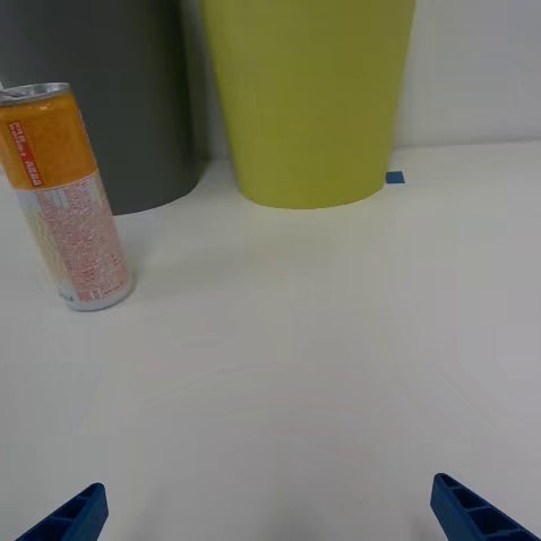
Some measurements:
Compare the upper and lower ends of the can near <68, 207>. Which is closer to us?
upper
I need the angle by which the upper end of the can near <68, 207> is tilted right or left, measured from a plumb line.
right by 4 degrees
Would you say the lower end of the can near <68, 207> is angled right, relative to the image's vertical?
yes
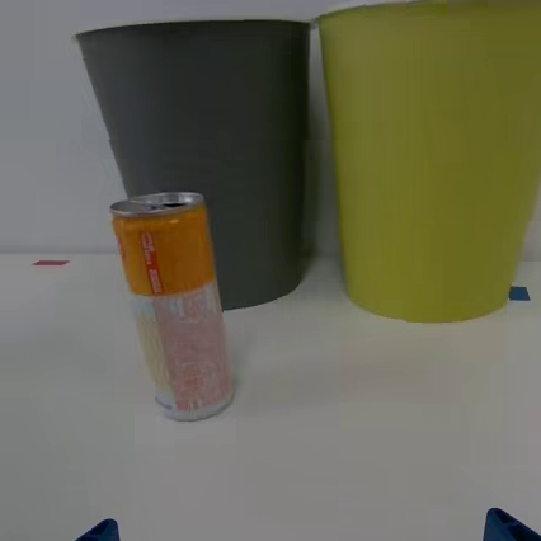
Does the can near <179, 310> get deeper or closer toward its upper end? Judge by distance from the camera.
closer
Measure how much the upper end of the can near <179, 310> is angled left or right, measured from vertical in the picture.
left by 9 degrees
